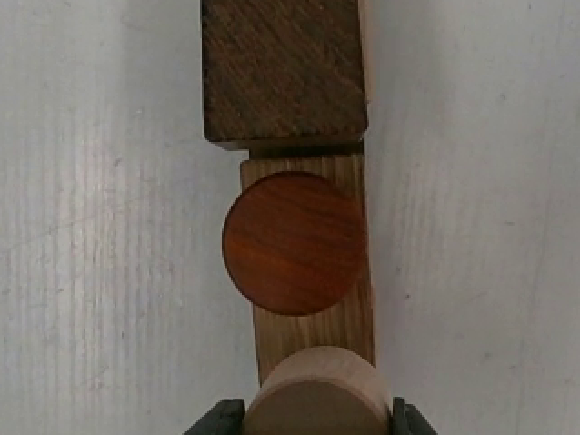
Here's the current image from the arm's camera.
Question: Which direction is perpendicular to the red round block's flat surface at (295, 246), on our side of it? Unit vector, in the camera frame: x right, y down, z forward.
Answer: (-0.03, 0.04, -1.00)

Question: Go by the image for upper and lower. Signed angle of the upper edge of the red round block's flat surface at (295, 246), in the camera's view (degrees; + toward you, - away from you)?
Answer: 5

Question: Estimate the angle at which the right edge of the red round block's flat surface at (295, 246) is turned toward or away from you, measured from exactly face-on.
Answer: toward me by 1 degree

